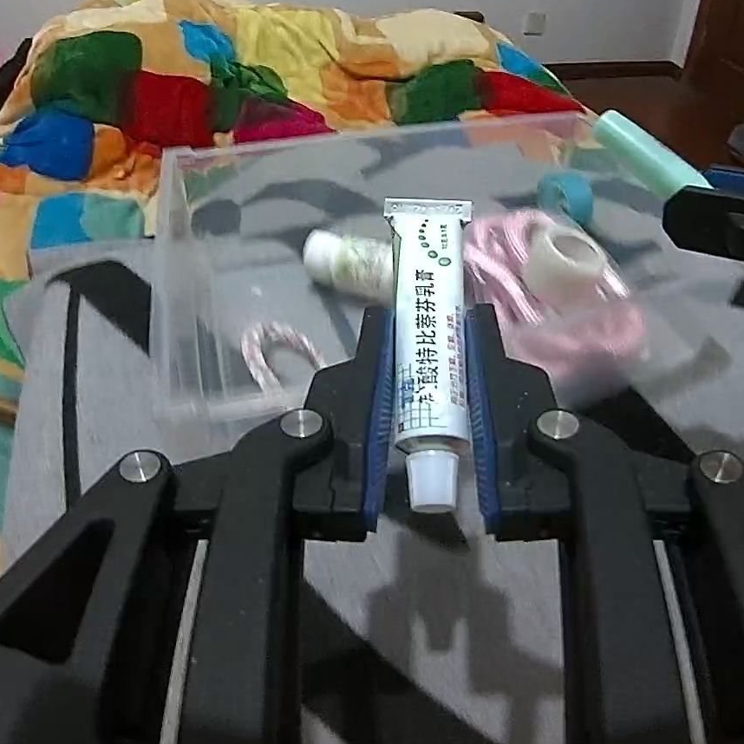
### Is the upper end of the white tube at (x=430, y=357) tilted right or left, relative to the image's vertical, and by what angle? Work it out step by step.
Ends: upper (x=427, y=199); lower (x=433, y=514)
Result: 1 degree left

